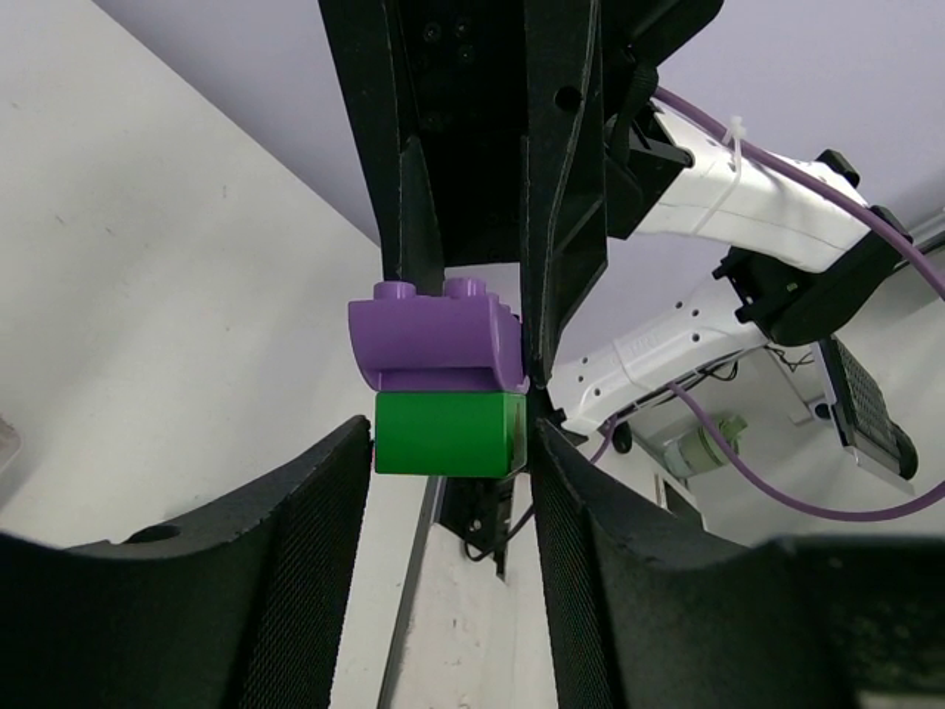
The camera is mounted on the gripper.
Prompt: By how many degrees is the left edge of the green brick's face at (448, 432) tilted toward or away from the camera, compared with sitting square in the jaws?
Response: Away from the camera by 8 degrees.

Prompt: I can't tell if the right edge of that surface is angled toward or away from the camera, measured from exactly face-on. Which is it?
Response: Toward the camera.

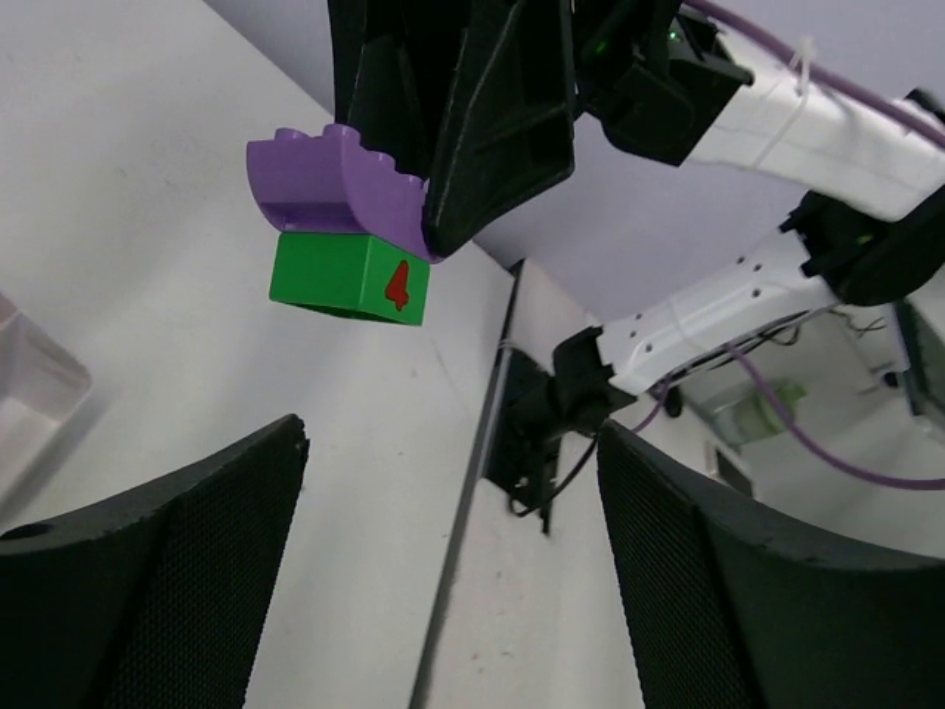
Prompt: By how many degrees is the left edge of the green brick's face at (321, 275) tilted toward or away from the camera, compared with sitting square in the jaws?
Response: Away from the camera by 22 degrees.

